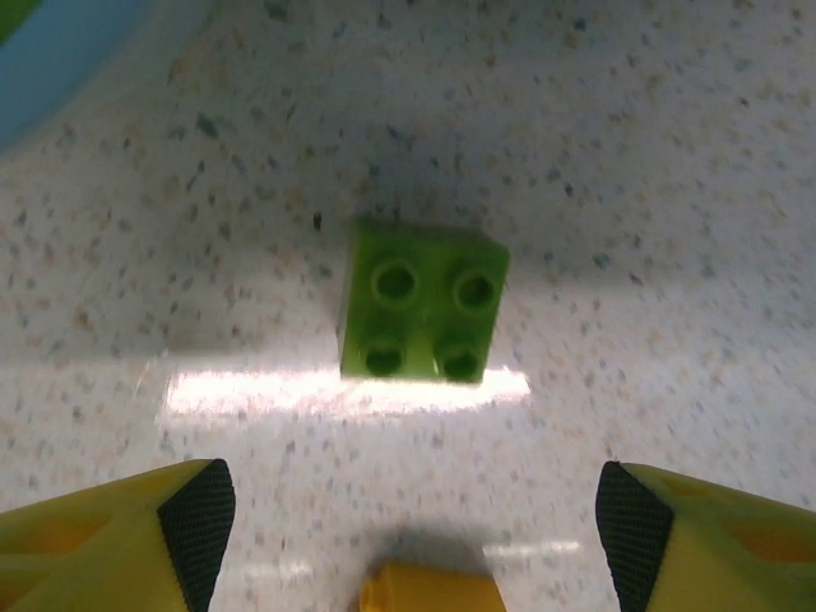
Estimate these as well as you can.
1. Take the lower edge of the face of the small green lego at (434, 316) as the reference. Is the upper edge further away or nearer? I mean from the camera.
nearer
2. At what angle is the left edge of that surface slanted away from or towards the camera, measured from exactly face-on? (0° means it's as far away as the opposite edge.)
13 degrees towards
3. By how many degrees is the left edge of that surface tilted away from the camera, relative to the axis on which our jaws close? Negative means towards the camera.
-10
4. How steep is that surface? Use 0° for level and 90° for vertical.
2 degrees
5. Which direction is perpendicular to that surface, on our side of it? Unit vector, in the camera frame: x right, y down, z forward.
[0.16, 0.32, -0.94]
